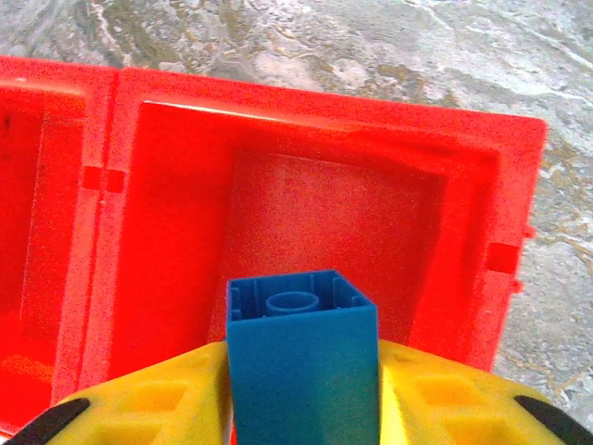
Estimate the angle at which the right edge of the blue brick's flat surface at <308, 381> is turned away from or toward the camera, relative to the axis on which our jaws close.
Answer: 5° away from the camera
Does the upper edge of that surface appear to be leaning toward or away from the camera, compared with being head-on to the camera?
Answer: toward the camera
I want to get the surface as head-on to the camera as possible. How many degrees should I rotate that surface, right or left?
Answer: turn it 8° left
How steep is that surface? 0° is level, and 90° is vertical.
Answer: 18°
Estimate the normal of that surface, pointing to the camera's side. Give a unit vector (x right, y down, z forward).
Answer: [0.09, 0.12, -0.99]
